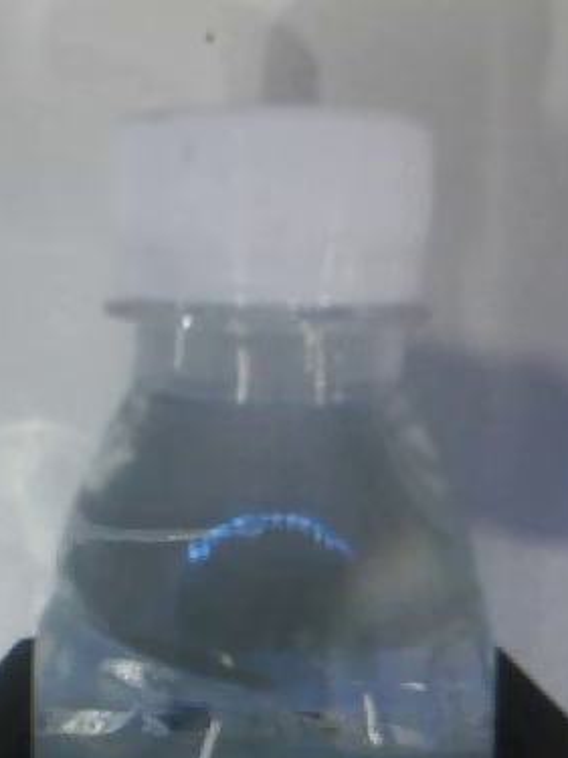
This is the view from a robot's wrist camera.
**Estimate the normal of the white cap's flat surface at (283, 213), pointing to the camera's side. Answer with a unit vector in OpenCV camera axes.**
x=-0.06, y=0.14, z=-0.99

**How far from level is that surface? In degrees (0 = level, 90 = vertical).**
1 deg

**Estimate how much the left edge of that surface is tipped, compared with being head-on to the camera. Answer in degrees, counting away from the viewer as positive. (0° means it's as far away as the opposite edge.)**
3

